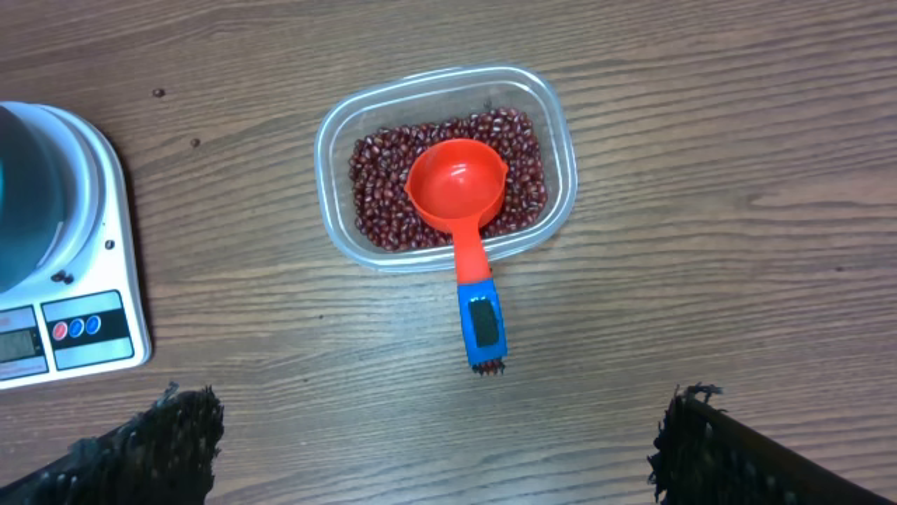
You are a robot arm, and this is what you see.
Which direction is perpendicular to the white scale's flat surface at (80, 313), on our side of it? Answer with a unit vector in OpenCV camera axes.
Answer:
(-0.06, 0.07, -1.00)
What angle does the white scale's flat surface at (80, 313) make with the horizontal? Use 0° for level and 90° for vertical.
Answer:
7°
